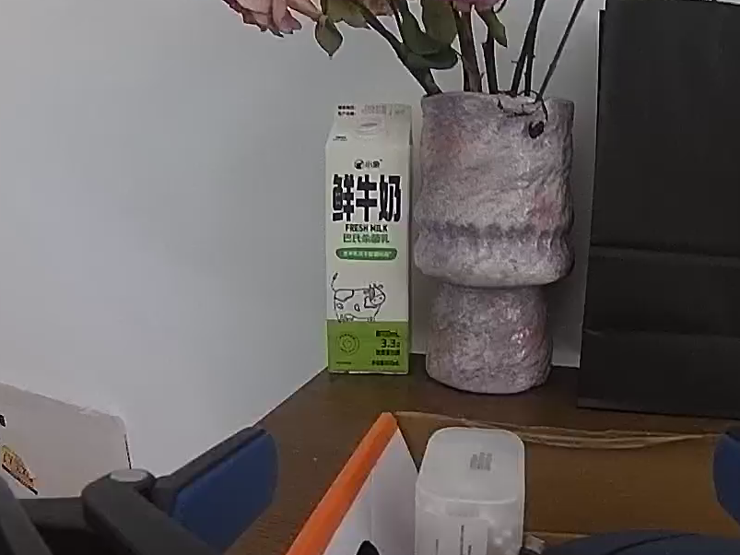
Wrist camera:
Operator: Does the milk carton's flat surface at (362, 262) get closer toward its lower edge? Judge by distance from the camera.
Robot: nope
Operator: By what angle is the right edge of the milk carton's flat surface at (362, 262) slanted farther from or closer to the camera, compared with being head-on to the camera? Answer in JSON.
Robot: {"direction": "closer", "degrees": 8}
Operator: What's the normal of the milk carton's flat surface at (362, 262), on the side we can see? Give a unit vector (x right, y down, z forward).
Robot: [-0.13, 0.19, -0.97]
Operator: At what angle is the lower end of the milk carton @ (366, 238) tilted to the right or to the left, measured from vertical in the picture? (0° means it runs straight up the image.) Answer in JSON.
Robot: {"direction": "left", "degrees": 1}
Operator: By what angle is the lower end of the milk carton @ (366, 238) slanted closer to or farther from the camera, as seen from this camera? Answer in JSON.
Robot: {"direction": "farther", "degrees": 8}
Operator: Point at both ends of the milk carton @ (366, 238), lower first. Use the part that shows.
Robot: (364, 372) and (371, 104)
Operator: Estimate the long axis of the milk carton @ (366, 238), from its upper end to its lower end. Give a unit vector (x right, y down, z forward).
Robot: [-0.02, 0.98, 0.18]
